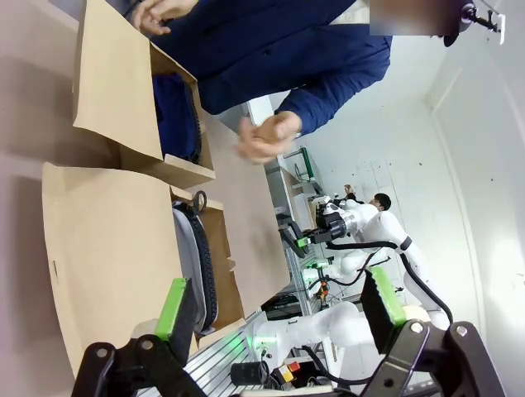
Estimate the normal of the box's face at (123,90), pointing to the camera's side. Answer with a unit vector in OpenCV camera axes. x=0.97, y=-0.22, z=-0.10
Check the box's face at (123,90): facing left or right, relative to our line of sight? Right.
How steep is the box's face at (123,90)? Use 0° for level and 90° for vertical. 12°.
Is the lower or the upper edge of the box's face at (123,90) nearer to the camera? Lower.
